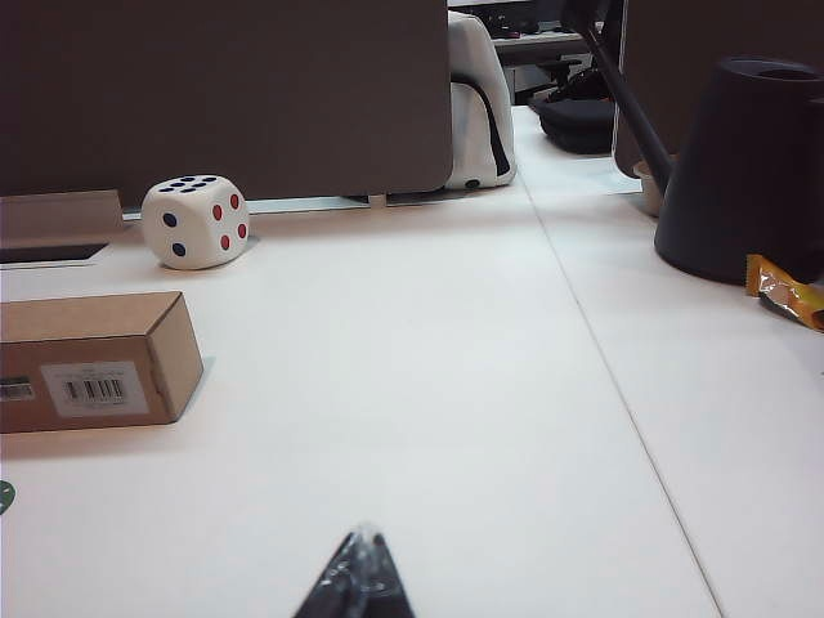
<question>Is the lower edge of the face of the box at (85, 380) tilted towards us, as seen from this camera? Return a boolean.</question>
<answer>False</answer>
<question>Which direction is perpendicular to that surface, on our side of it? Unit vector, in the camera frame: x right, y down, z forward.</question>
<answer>[0.00, 0.42, -0.91]</answer>
